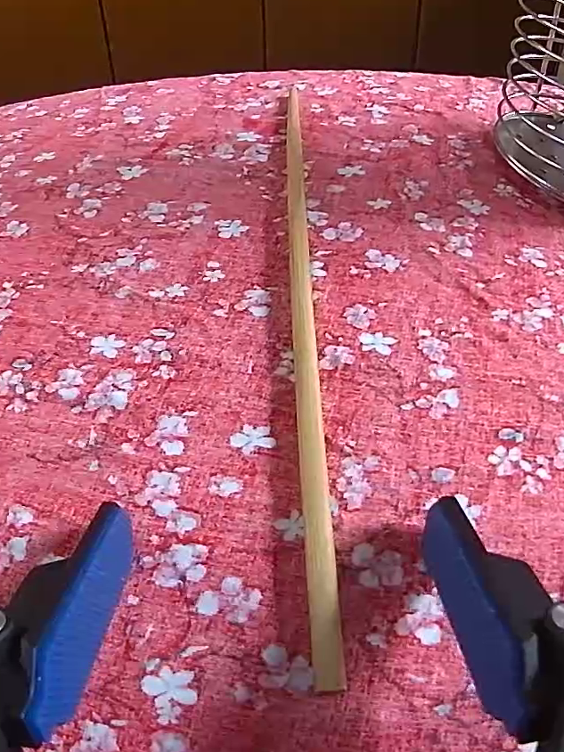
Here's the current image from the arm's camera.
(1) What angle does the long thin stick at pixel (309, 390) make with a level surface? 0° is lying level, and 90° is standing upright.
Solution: 0°
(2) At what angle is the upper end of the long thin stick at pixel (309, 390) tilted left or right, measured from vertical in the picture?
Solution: 4° left
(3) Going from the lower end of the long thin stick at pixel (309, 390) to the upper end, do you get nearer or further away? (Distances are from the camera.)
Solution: Further away
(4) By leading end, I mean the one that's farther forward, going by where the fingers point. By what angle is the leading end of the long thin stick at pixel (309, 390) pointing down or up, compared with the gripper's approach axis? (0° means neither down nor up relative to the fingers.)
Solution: 37° up
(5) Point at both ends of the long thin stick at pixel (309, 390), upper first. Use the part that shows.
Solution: (287, 89) and (325, 691)
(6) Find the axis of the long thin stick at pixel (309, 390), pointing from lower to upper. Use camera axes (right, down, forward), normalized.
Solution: (-0.02, -0.80, 0.60)
